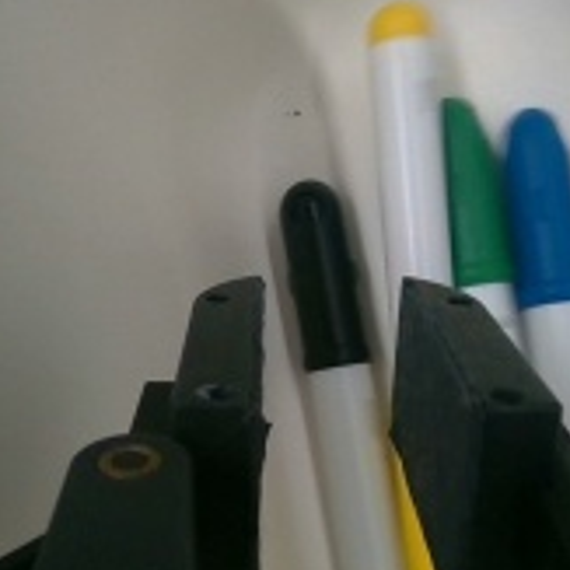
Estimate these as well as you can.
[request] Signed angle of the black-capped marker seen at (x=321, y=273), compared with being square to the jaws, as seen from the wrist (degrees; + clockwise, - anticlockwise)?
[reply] -10
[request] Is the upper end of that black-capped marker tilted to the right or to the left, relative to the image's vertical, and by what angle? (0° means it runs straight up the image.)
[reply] 10° to the left
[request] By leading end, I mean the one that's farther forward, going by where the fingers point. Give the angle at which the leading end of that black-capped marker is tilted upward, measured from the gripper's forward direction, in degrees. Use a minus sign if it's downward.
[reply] 59
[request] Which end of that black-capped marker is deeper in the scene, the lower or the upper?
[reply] the upper end
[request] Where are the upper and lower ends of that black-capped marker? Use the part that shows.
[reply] (x=305, y=180) and (x=337, y=366)
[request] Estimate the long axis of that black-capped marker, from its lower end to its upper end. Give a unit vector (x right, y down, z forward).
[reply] (-0.15, -0.96, 0.22)
